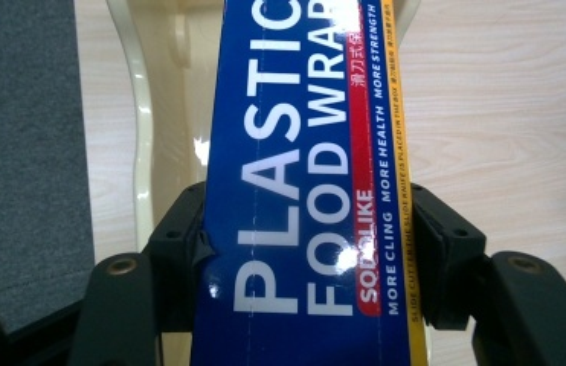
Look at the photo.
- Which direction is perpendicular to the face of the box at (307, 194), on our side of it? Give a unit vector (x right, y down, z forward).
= (0.03, -0.30, -0.95)
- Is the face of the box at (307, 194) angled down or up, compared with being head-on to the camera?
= up
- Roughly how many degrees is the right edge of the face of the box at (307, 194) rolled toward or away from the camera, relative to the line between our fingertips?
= 0°
